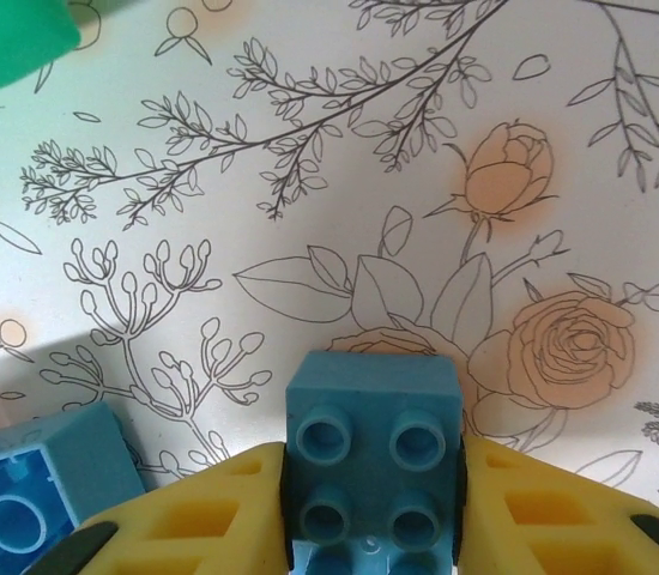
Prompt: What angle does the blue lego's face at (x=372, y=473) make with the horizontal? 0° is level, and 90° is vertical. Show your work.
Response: Normal (right, down, forward): x=-0.15, y=0.18, z=-0.97
Up: x=-0.16, y=0.19, z=-0.97
Result: 1°.

